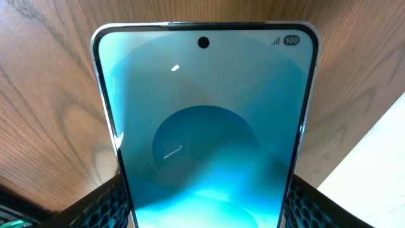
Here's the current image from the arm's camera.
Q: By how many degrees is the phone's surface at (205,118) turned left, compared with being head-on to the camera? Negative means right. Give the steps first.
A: Normal (right, down, forward): x=-0.06, y=0.40, z=-0.91
Result: 3
